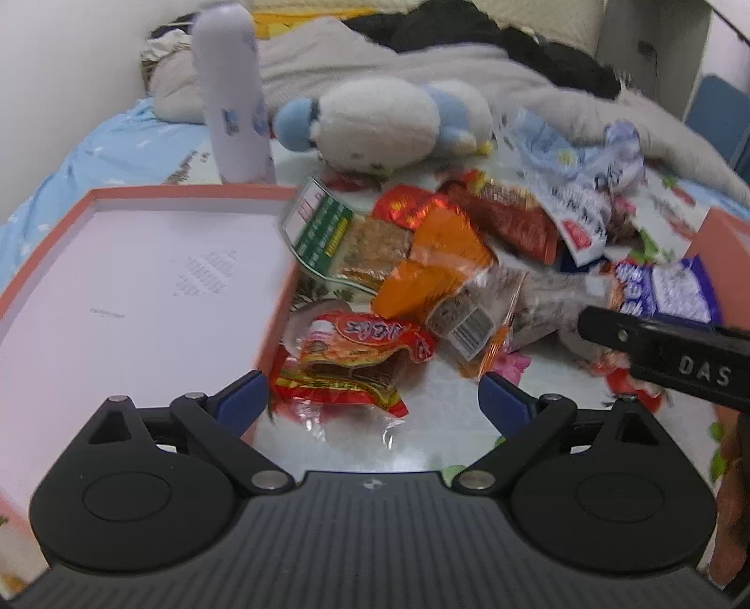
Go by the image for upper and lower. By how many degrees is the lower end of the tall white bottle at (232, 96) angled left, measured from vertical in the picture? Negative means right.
-9
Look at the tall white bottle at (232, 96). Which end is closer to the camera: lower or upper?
The upper end
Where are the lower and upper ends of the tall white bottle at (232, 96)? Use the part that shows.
(250, 189) and (220, 5)
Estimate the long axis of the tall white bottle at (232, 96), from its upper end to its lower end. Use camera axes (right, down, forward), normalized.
x=-0.02, y=0.63, z=0.77
